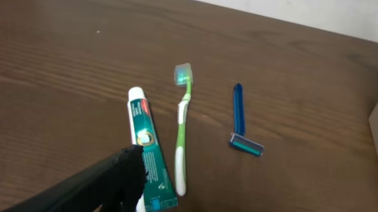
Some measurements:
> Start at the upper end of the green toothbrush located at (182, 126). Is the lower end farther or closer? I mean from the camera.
closer
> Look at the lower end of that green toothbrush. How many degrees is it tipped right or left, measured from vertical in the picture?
3 degrees left
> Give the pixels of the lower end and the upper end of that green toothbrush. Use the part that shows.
(178, 196) and (186, 63)
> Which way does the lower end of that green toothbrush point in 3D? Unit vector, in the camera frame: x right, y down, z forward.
(-0.01, 0.69, -0.72)
